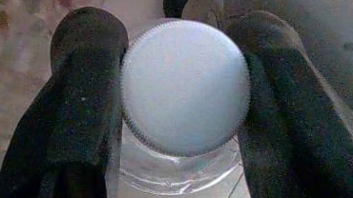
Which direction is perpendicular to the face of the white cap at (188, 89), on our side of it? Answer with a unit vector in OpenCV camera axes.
(0.06, 0.06, -1.00)

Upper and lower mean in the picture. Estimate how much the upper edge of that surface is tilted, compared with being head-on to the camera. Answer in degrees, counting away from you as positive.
-2

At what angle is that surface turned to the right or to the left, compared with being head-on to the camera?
5° to the right.

